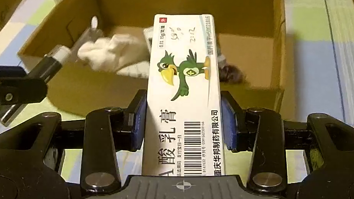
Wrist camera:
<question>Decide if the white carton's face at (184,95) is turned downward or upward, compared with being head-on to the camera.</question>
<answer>up</answer>
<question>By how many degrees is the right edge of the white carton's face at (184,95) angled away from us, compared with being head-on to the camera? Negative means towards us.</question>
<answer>0</answer>
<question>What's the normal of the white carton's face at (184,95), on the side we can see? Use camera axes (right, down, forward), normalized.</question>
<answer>[-0.02, -0.47, -0.89]</answer>
